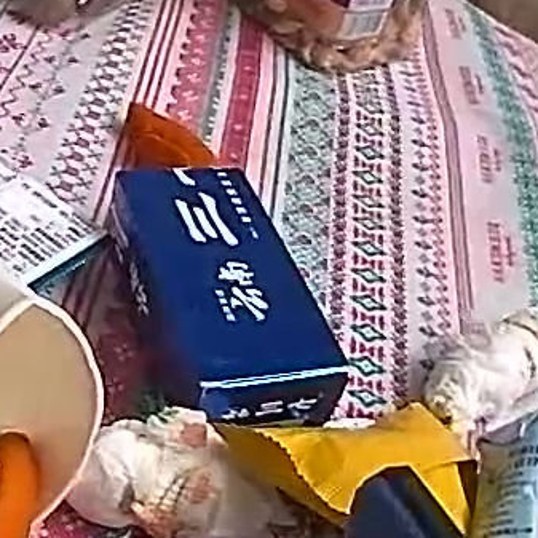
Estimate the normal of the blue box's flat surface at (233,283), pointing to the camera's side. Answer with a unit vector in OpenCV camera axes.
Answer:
x=0.30, y=-0.71, z=-0.64
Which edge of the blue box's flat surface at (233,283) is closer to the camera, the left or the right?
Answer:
the left edge
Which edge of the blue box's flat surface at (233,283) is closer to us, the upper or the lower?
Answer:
the lower edge
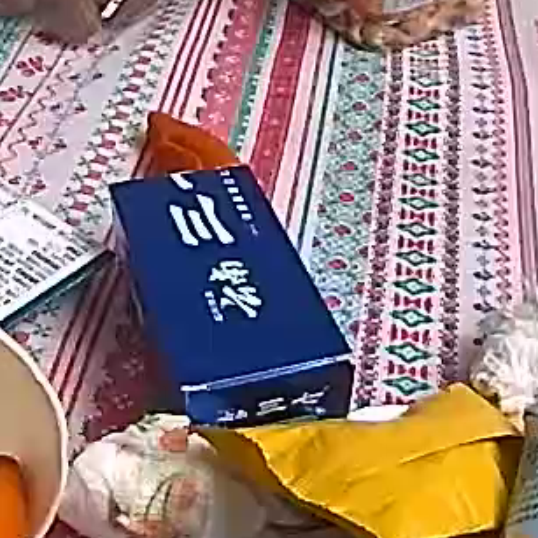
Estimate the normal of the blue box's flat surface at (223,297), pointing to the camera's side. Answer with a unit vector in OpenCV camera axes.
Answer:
x=0.08, y=-0.75, z=-0.65
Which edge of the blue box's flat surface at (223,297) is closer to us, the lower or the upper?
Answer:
the lower edge
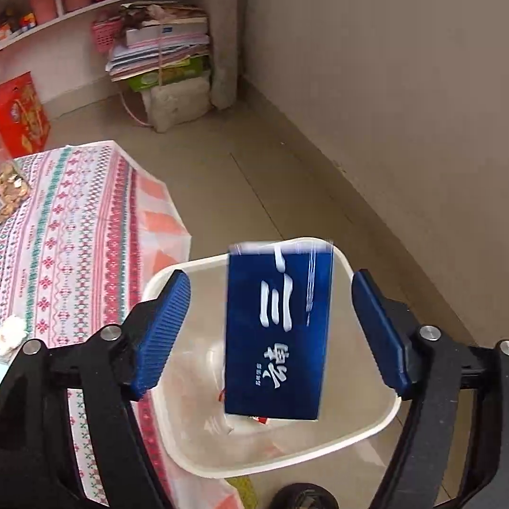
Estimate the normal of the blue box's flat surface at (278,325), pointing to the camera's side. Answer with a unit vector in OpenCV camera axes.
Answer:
x=-0.15, y=-0.15, z=-0.98
